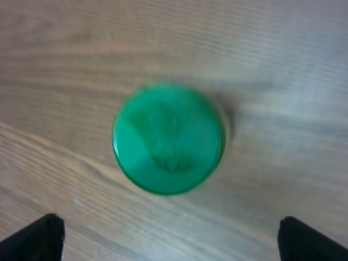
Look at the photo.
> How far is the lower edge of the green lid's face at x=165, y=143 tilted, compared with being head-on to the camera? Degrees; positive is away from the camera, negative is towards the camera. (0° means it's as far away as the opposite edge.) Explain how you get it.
Normal (right, down, forward): (-0.23, 0.04, -0.97)
Result: 5
